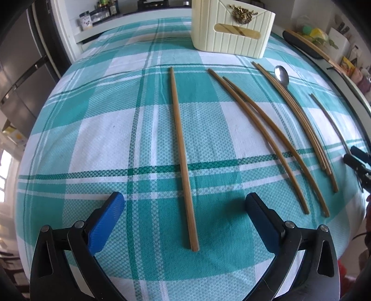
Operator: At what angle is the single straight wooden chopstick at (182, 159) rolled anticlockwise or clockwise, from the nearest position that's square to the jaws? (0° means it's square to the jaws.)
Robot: 9° anticlockwise
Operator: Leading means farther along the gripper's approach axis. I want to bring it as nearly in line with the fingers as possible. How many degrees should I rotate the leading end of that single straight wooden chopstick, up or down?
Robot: turn it 47° down
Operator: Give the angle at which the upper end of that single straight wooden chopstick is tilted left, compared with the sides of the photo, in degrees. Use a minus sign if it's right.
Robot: 7
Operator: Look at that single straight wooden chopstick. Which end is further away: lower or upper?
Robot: upper
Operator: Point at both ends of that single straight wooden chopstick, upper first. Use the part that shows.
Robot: (171, 67) and (195, 251)
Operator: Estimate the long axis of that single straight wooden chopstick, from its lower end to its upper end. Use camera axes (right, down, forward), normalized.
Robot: [-0.13, -0.87, 0.47]
